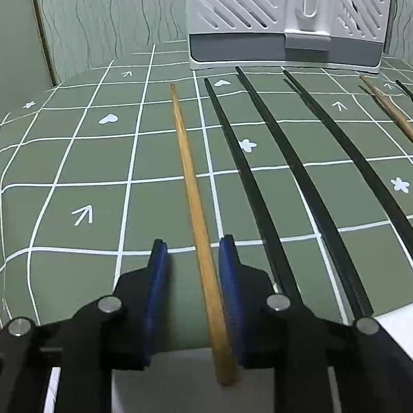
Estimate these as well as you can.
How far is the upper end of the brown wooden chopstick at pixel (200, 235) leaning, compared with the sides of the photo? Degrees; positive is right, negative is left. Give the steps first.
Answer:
Ends: upper (172, 83); lower (228, 385)
Result: -10
